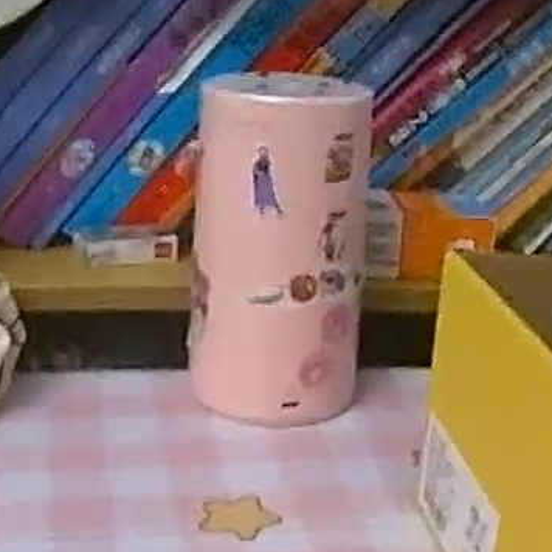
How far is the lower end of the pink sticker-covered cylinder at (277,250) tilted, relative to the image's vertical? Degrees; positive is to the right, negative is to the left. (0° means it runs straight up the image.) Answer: -3
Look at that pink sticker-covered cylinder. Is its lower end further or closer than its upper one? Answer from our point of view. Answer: Further.
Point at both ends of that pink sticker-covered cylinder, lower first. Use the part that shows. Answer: (268,425) and (285,74)
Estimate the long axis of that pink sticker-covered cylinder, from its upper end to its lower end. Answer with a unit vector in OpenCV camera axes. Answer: [-0.05, 0.96, 0.29]
